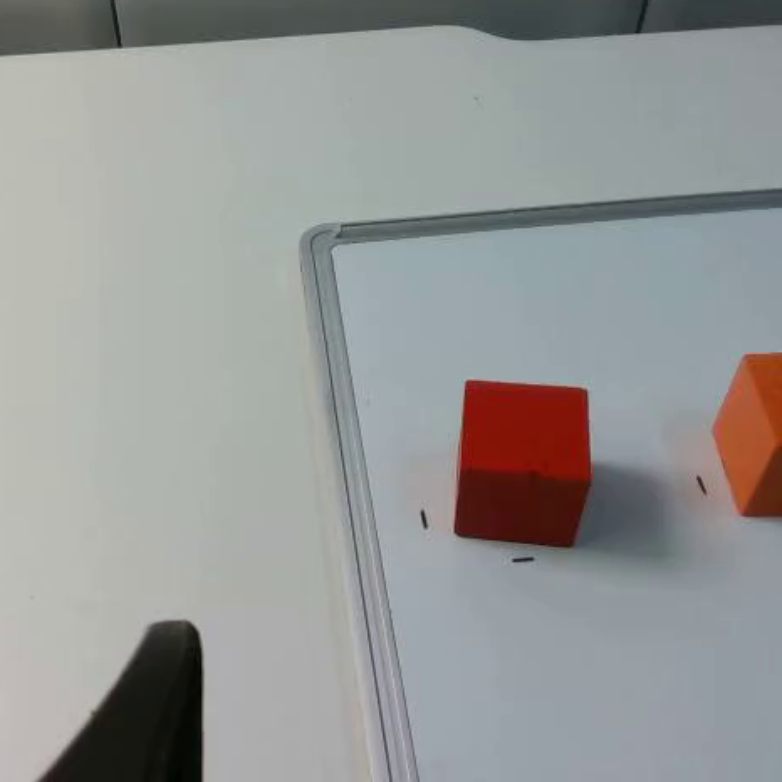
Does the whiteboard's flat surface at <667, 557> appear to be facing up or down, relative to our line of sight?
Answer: Up
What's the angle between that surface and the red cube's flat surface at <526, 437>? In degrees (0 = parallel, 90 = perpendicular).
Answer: 1 degree
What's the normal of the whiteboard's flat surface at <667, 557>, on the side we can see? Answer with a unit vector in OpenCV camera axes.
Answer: [0.04, -0.67, -0.74]
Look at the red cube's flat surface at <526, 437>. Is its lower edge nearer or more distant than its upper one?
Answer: Nearer
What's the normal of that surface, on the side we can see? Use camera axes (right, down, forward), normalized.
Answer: [0.01, -0.67, -0.74]
